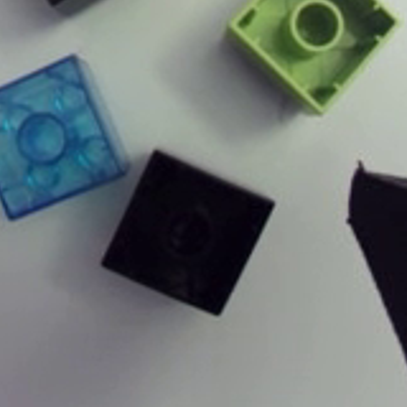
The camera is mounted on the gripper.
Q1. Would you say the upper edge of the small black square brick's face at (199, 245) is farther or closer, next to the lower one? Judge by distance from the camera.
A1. Closer.

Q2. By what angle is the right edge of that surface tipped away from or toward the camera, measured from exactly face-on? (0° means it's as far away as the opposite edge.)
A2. 2 deg away from the camera.

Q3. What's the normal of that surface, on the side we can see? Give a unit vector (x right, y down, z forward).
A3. [0.04, 0.11, -0.99]

